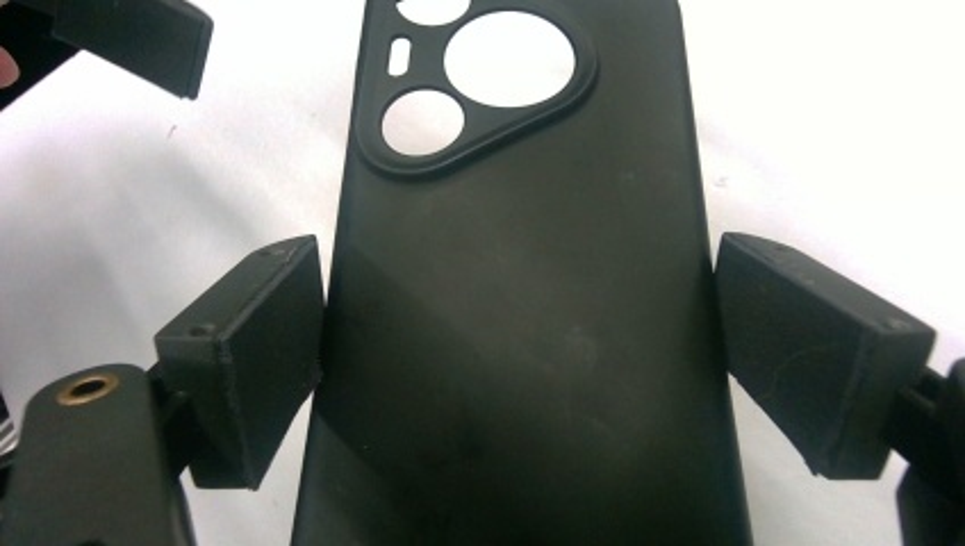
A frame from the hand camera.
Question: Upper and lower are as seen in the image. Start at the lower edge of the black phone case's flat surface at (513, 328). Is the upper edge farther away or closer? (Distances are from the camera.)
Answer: Farther away.

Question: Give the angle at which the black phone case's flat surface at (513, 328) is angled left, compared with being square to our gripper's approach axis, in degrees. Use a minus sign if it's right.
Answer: 5

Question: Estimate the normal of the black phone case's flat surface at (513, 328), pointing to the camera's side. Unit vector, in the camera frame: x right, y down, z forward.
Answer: x=-0.06, y=-0.31, z=-0.95

